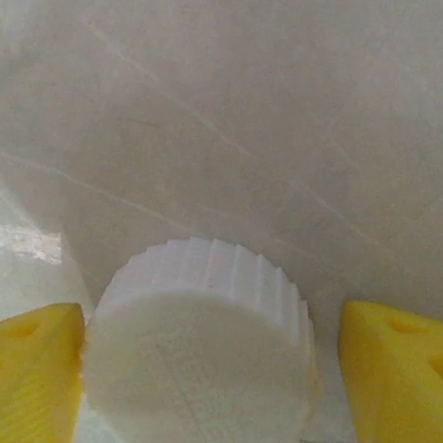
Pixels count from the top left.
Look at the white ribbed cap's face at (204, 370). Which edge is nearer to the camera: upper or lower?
the upper edge
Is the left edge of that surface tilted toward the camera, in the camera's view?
no
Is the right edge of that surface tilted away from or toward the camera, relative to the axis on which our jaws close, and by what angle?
6 degrees toward the camera
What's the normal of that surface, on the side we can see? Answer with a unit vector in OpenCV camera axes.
x=-0.08, y=0.43, z=-0.90
